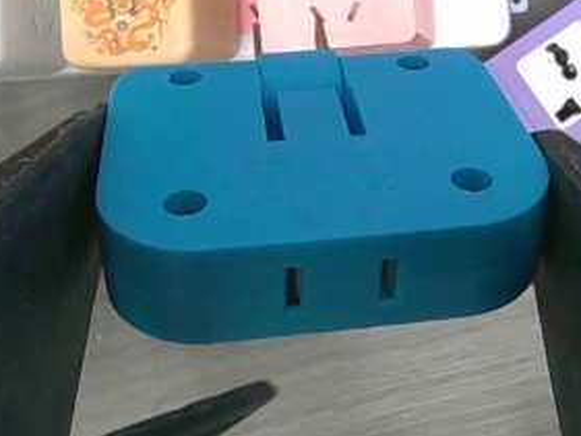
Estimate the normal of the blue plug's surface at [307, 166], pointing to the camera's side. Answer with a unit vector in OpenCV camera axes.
(-0.02, -0.77, -0.64)

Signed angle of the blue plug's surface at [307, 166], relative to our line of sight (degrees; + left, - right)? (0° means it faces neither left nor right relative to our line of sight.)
1

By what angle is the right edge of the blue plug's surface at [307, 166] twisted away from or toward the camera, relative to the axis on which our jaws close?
0 degrees

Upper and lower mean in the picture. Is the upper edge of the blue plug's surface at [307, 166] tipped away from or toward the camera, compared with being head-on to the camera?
away

